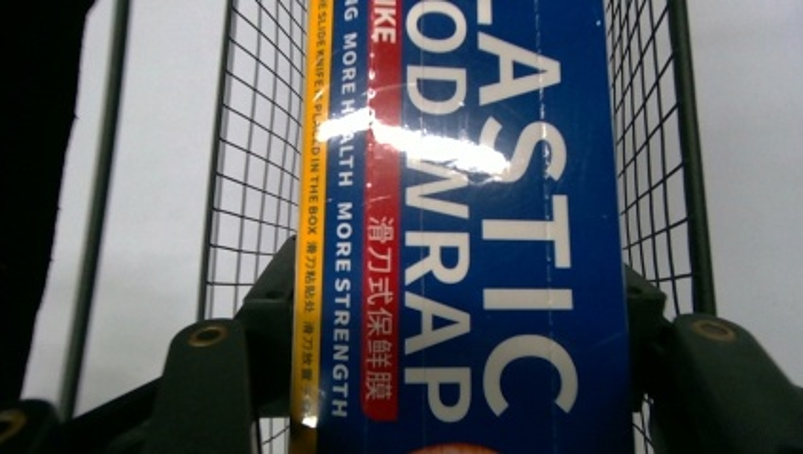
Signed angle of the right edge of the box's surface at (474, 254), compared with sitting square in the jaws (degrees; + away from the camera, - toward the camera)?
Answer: -2
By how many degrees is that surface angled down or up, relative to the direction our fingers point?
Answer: Up by 22 degrees
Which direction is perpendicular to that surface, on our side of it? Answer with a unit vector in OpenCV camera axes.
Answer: [-0.02, -0.07, -1.00]
